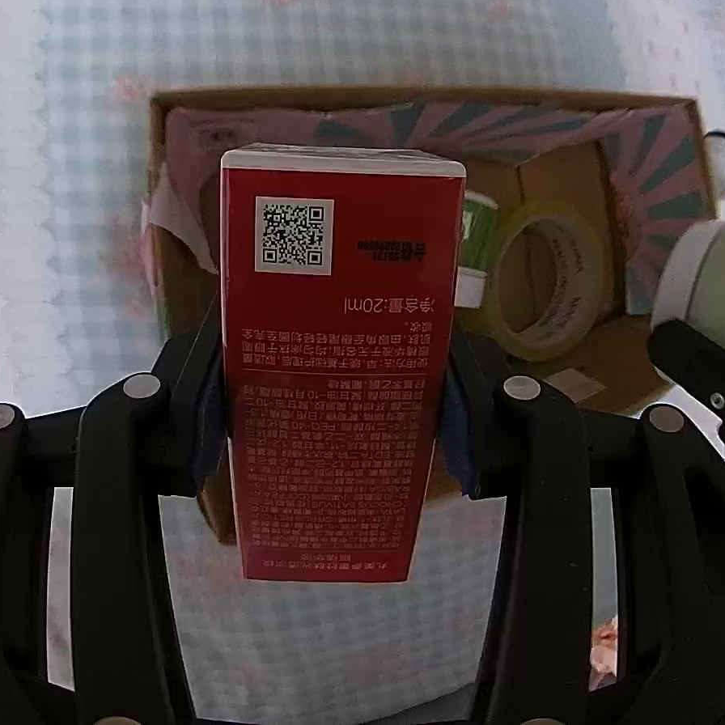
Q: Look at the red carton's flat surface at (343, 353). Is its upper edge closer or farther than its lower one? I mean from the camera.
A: Closer
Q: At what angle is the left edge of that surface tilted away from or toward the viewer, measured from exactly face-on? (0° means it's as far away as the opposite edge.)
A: Toward the viewer by 3°
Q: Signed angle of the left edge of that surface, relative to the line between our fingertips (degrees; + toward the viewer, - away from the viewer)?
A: 1
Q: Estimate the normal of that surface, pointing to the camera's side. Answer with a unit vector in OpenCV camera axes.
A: (0.09, 0.42, -0.90)
